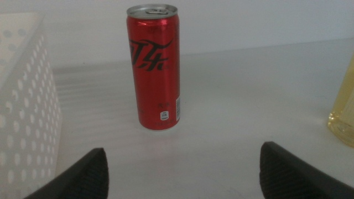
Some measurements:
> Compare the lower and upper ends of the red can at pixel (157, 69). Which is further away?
lower
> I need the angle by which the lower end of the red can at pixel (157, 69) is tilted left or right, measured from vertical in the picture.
3 degrees right
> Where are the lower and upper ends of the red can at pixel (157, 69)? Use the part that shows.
(160, 129) and (154, 4)
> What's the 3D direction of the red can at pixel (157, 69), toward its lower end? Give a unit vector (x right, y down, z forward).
(0.00, 0.82, 0.57)
